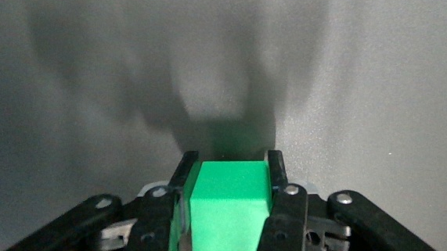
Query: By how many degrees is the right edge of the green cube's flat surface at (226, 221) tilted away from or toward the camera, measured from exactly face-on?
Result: 7 degrees toward
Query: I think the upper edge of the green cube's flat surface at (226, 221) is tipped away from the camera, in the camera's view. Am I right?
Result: no
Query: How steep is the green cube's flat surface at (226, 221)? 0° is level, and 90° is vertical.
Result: 8 degrees
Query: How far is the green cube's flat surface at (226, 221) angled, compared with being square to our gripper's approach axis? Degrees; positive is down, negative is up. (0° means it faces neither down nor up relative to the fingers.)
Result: 6
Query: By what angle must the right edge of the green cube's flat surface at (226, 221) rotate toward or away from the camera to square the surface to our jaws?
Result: turn it 1 degree away from the camera
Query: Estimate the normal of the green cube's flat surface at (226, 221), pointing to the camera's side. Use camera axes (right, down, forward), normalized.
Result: (-0.11, 0.37, -0.92)
